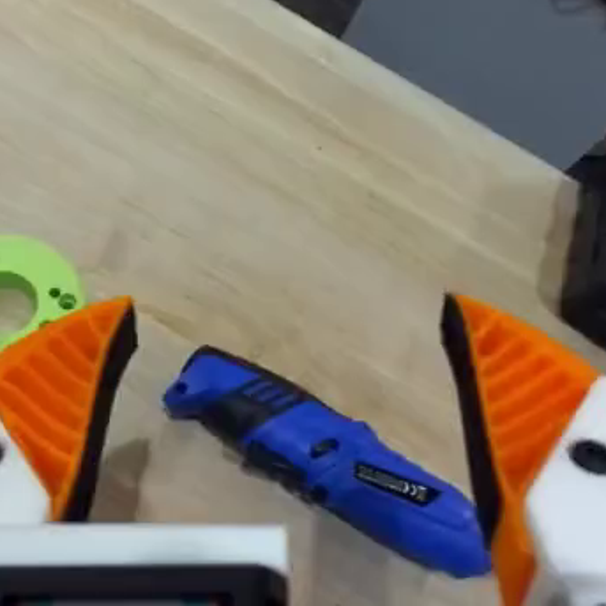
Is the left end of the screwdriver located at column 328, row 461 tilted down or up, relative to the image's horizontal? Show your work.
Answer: Ends: left column 183, row 364; right column 491, row 569
Result: up
